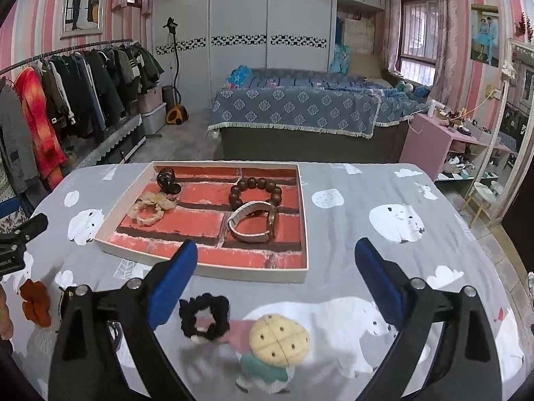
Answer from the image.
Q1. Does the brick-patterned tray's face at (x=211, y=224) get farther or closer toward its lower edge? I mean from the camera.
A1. closer

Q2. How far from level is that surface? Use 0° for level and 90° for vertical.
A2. 1°

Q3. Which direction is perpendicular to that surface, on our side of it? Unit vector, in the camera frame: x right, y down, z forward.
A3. (-0.01, -0.75, -0.66)

